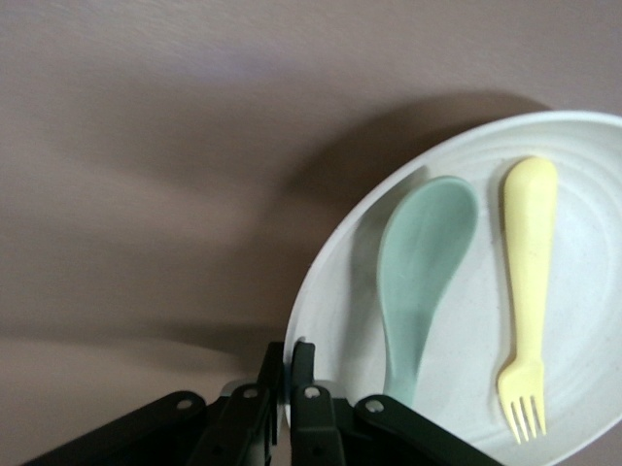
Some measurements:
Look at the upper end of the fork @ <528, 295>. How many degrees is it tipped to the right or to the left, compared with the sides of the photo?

2 degrees to the right

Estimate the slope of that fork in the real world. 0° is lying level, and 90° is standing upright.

0 degrees

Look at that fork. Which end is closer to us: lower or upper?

The upper end

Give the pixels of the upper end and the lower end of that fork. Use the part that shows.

<533, 157> and <521, 444>

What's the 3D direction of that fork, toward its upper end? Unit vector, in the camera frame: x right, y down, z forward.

[-0.22, -0.88, -0.42]

